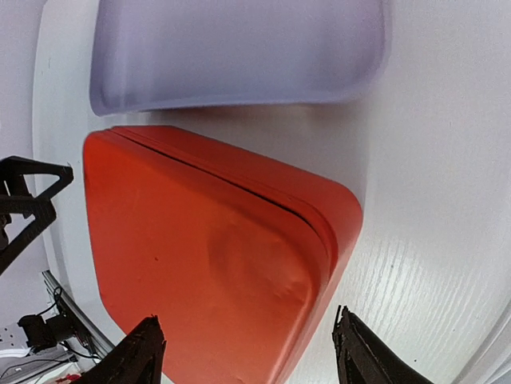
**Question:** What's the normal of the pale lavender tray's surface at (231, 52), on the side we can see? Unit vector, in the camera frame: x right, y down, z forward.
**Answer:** x=-0.54, y=0.17, z=-0.82

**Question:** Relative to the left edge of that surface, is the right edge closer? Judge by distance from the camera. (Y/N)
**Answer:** Y

